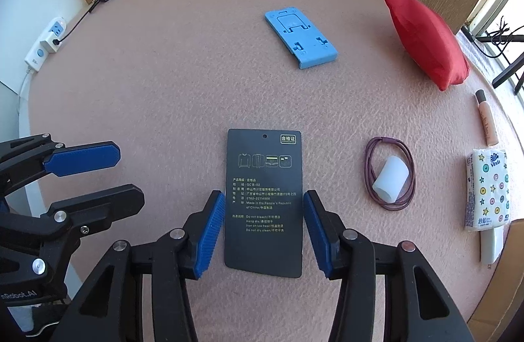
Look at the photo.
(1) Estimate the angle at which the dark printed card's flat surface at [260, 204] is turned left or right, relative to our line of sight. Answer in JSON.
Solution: {"direction": "left", "degrees": 2}
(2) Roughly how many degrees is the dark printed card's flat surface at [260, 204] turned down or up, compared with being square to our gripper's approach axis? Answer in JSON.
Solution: {"direction": "up", "degrees": 31}
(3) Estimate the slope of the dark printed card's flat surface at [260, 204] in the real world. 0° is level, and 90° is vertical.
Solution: 1°.
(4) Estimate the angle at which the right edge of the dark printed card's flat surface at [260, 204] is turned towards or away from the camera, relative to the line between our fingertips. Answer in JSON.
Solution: {"direction": "towards", "degrees": 1}
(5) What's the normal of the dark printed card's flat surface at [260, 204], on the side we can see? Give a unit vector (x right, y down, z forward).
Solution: [-0.03, -0.14, -0.99]
